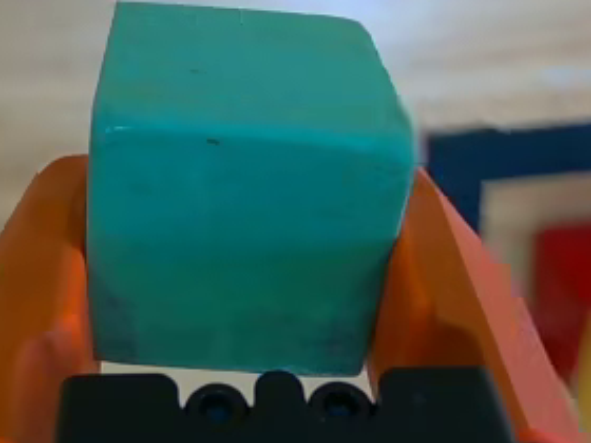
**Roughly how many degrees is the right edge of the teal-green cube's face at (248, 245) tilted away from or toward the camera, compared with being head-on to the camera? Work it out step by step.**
Normal (right, down, forward): (0.11, 0.59, -0.80)
Result: 4 degrees away from the camera

